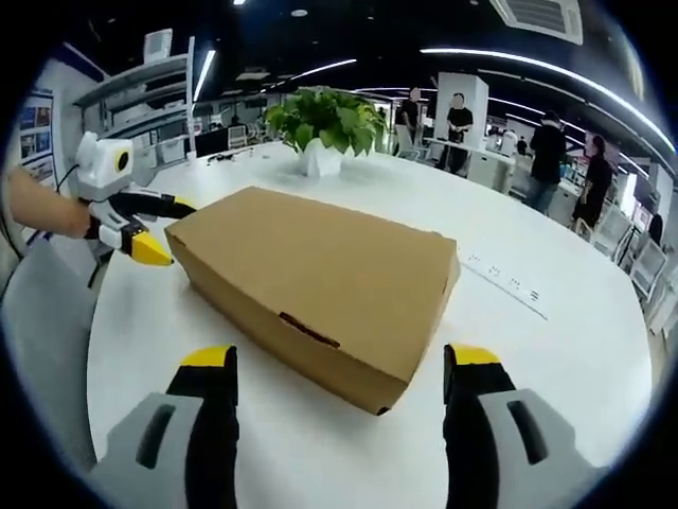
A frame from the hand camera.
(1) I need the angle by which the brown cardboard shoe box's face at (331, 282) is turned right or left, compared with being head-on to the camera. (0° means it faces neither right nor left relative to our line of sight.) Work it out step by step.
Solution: Normal (right, down, forward): [0.02, -0.82, -0.57]
Result: 0°
